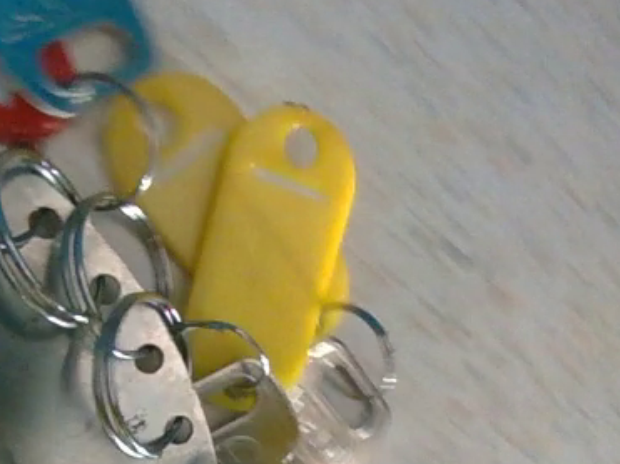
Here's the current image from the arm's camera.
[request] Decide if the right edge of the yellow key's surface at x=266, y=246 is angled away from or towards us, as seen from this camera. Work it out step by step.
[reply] Normal (right, down, forward): [0.35, -0.11, -0.93]
Result: away
